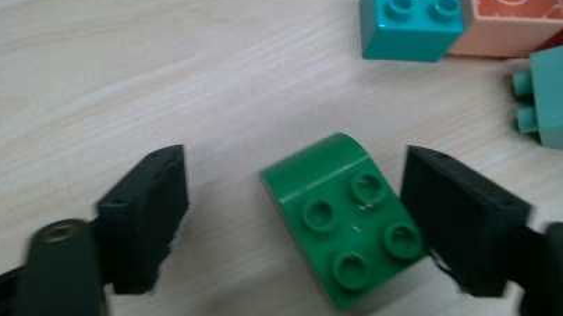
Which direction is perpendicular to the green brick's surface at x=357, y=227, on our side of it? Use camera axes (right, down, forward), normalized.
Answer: (0.05, -0.24, -0.97)
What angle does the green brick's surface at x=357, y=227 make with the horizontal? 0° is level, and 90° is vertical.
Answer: 4 degrees
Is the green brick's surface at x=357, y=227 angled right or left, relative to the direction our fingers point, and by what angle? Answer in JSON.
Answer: {"direction": "none", "degrees": 0}
